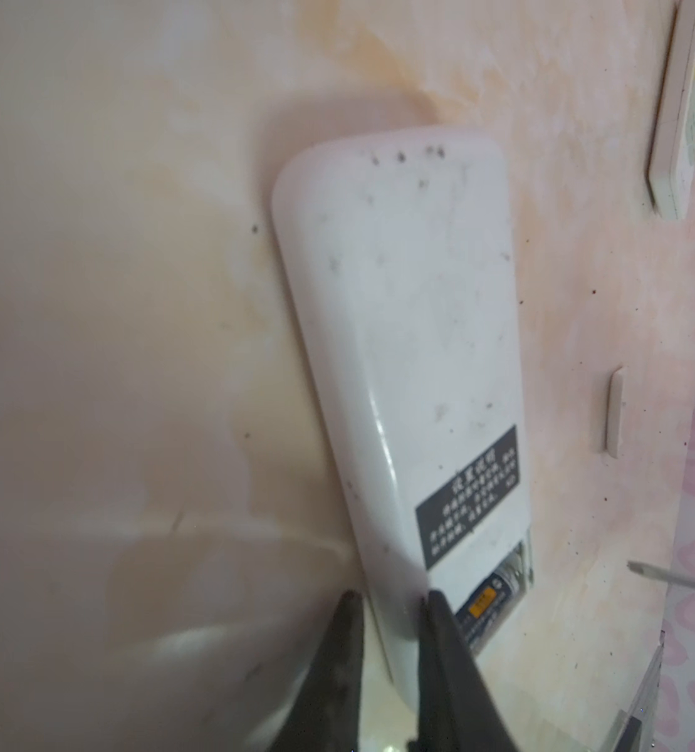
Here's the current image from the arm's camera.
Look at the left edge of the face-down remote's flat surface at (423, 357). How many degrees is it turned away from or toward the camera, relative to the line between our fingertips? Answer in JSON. {"direction": "toward", "degrees": 41}
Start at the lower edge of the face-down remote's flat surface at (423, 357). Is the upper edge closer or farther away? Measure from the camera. closer
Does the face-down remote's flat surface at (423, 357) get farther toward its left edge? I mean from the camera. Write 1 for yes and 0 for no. 0
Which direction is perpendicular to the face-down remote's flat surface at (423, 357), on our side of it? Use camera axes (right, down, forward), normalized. [0.60, 0.14, -0.79]
